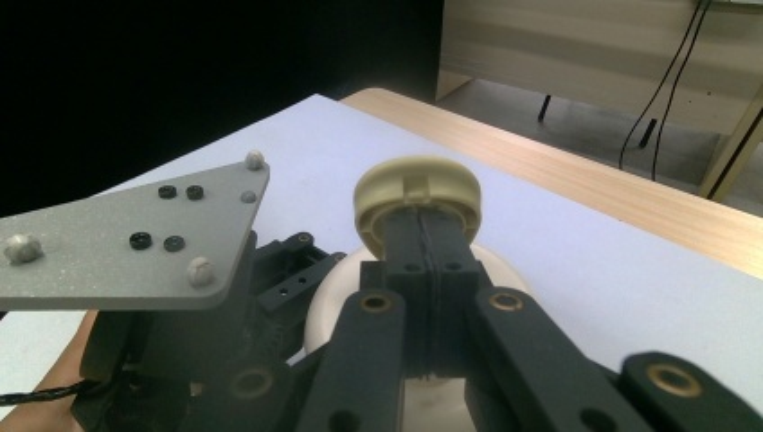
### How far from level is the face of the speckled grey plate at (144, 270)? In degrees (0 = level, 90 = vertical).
16°

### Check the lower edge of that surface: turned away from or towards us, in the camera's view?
towards

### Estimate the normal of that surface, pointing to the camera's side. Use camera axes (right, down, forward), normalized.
(0.16, -0.82, -0.54)

